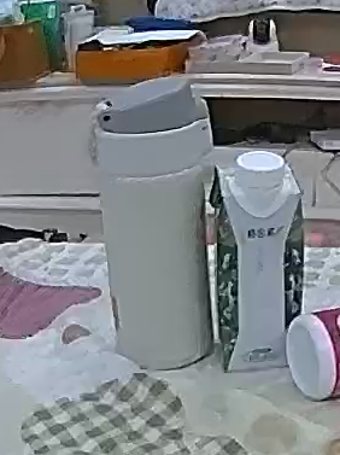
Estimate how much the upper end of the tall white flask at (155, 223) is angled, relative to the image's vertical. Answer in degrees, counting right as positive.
-3
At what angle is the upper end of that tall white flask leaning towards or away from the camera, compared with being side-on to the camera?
towards by 19°
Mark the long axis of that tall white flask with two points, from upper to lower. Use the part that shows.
(148, 78) and (166, 369)
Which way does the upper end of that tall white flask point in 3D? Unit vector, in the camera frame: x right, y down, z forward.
[-0.06, -0.95, -0.31]
